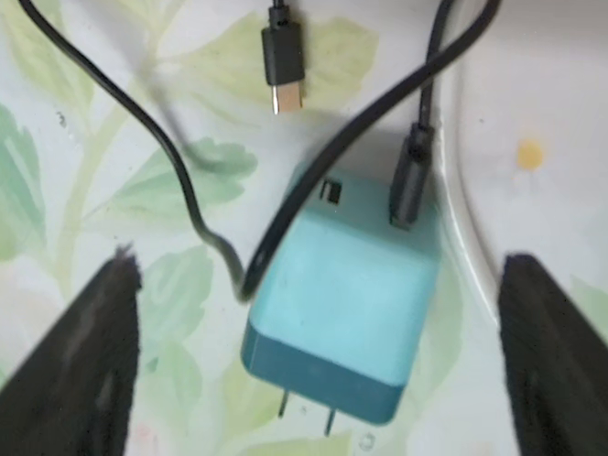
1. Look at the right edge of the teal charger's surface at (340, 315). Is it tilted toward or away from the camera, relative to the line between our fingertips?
toward
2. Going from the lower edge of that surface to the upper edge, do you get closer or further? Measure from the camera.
closer
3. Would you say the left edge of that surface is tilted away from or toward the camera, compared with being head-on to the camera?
away
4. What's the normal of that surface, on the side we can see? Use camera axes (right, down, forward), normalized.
[-0.26, 0.43, -0.87]
